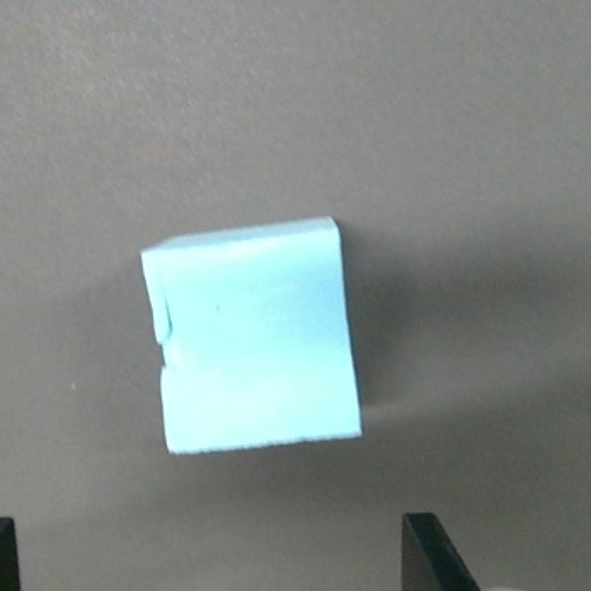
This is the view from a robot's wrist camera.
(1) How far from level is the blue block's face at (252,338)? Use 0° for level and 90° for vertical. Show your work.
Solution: Normal (right, down, forward): (-0.03, 0.10, -0.99)
Up: (0.00, 0.16, -0.99)
Result: 4 degrees.
